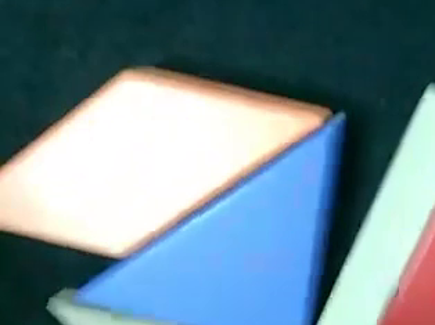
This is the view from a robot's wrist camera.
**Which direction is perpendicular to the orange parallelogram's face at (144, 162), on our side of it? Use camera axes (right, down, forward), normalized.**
x=-0.35, y=0.29, z=-0.89

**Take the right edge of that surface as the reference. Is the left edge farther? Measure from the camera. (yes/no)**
yes

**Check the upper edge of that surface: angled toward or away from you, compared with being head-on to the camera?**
toward

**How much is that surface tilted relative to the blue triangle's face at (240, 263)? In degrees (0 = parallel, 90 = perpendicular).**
1 deg

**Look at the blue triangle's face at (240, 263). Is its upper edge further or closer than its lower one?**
closer

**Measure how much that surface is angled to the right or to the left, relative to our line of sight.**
left by 20 deg

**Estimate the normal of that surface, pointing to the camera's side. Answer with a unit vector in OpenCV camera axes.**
x=-0.35, y=0.27, z=-0.90

